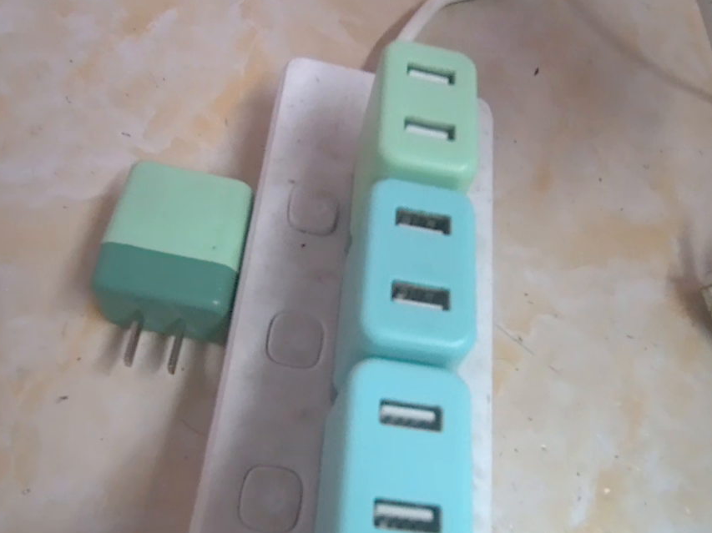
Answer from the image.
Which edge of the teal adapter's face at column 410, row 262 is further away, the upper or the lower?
The upper edge.
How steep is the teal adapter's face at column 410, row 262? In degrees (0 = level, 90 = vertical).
1°.
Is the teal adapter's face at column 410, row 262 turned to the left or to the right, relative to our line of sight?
Right.
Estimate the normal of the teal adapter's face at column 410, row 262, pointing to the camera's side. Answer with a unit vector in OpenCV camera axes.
(0.16, -0.52, -0.84)
